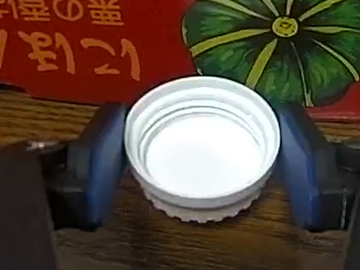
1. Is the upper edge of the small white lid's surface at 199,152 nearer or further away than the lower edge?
further away
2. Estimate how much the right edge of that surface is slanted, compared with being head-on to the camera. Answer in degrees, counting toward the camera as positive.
0
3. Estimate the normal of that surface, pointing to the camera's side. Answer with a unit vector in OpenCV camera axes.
(-0.03, -0.56, -0.83)
